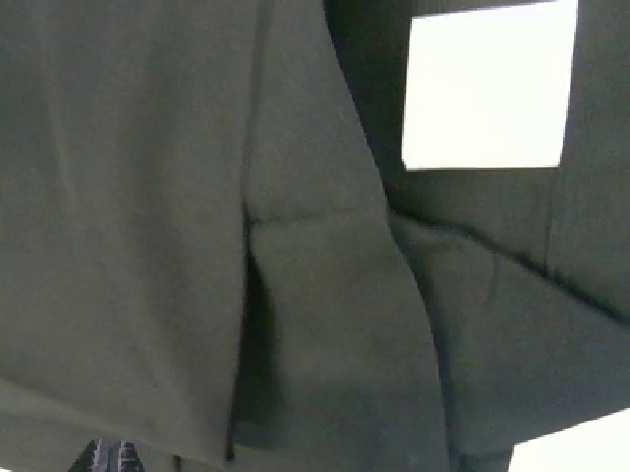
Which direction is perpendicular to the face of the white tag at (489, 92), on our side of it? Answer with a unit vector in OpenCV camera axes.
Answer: x=-0.22, y=0.07, z=-0.97
